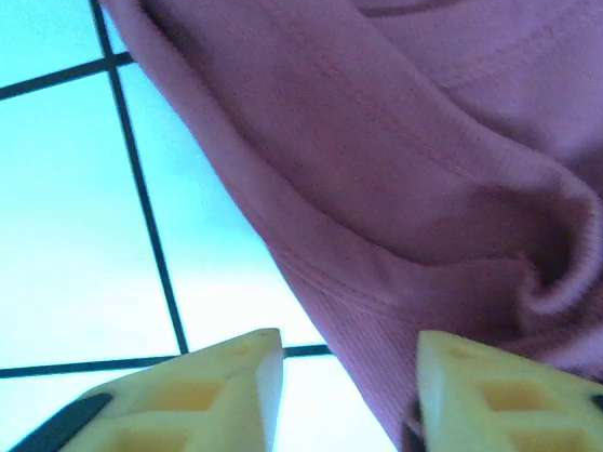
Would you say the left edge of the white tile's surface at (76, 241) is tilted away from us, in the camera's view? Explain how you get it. Normal (right, down, forward): (-0.31, 0.23, -0.92)
Result: Yes.
